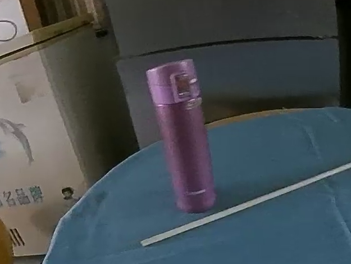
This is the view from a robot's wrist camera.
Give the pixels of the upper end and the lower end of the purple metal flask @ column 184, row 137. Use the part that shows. column 170, row 62 and column 198, row 213
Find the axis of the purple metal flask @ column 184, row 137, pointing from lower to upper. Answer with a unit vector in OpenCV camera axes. x=-0.17, y=-0.89, z=-0.42
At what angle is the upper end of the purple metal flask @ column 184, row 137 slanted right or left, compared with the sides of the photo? Left by 10°
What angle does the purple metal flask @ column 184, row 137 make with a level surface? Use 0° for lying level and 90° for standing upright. 89°
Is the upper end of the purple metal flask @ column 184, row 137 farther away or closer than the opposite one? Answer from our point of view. Closer
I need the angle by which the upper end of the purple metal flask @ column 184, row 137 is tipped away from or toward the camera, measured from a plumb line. Toward the camera by 1°
